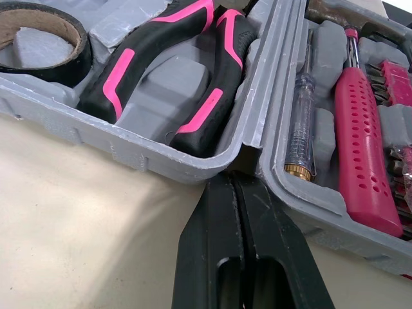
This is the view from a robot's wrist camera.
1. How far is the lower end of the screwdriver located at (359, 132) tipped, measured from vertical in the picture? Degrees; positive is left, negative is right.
-6
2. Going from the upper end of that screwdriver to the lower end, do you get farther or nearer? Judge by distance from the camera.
nearer
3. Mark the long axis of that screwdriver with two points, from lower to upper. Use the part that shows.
(369, 235) and (347, 27)
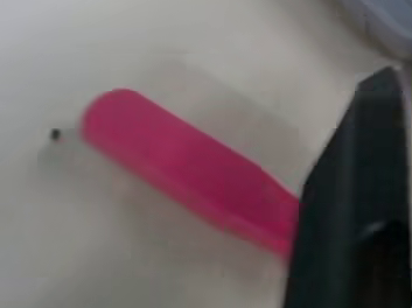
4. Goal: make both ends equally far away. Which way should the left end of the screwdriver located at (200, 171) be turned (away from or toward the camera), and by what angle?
turn it 26 deg toward the camera
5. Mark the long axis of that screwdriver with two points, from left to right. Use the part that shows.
(93, 101) and (300, 236)
